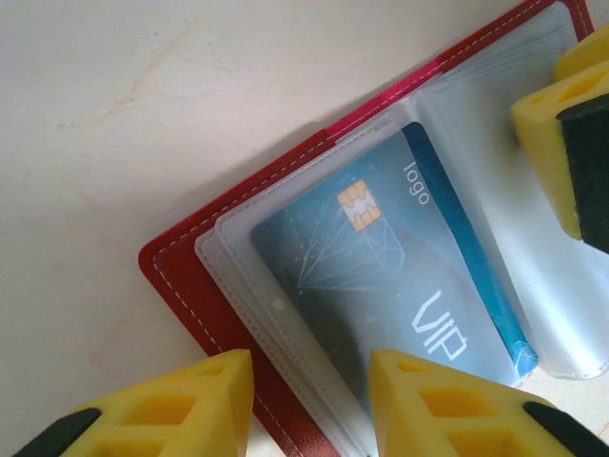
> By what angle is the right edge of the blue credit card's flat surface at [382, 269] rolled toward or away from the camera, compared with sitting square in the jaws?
away from the camera by 16°
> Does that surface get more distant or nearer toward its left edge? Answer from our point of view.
nearer
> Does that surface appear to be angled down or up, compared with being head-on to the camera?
down
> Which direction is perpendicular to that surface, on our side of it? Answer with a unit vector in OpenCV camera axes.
x=0.25, y=0.10, z=-0.96
